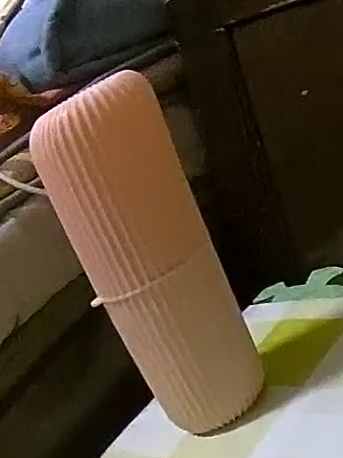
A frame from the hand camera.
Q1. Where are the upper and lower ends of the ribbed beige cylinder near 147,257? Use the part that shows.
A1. 79,91 and 229,422

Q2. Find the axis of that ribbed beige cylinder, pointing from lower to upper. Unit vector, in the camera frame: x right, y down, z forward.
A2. x=-0.42, y=-0.86, z=-0.28

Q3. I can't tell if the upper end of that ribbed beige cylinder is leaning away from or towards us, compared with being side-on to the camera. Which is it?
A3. Towards

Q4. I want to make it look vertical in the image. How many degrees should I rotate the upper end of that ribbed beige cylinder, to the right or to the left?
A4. Turn it 24° right

